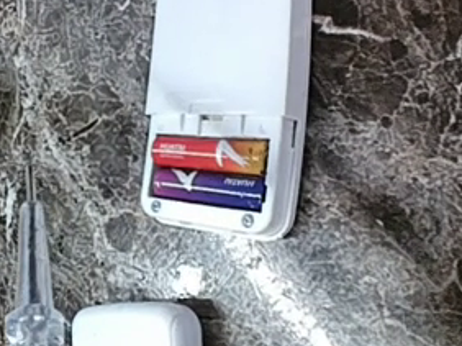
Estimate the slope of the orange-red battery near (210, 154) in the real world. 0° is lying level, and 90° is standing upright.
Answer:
1°
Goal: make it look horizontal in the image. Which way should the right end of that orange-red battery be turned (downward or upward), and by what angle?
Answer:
Turn it 3° up
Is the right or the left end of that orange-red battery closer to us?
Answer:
Right
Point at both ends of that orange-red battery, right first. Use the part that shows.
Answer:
(267, 157) and (152, 151)
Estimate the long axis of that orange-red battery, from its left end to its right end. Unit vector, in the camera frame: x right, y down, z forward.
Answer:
[0.85, 0.07, -0.53]
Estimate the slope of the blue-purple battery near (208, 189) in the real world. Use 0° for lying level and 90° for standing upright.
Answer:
2°
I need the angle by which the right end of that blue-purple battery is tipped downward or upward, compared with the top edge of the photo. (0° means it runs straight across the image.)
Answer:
7° down
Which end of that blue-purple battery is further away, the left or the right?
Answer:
Left
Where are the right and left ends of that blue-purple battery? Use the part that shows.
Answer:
(265, 195) and (152, 182)
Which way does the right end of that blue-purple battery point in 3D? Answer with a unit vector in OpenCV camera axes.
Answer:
[0.85, 0.08, -0.52]
